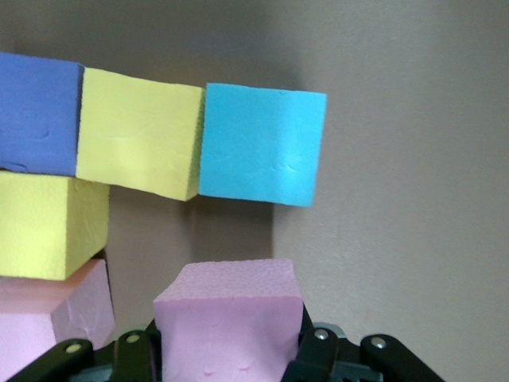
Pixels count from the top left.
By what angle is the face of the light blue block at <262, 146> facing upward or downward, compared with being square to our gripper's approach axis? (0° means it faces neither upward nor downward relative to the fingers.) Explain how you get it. Normal (right, down, forward): x=-0.05, y=0.15, z=-0.99
Fingers: x=0.00, y=-0.11, z=0.99
Result: 2 degrees downward
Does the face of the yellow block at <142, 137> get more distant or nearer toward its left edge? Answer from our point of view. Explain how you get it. Normal (right, down, forward): x=-0.08, y=0.15, z=-0.99
Result: More distant
